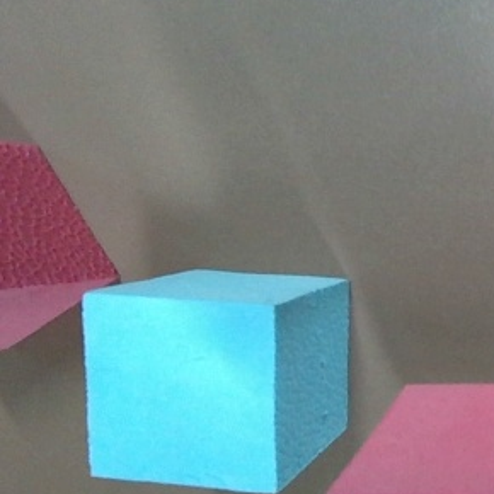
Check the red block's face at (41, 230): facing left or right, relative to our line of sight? Right.
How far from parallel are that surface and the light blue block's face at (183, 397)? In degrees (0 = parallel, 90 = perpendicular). 90 deg.
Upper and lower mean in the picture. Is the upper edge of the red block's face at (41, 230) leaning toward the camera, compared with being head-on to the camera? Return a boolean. False
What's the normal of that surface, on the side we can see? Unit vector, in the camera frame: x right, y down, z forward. x=0.73, y=-0.52, z=-0.45
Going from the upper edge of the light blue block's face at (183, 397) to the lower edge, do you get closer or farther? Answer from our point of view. Farther.
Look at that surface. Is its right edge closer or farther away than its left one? Closer.
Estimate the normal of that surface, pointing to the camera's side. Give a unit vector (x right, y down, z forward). x=-0.47, y=0.08, z=-0.88
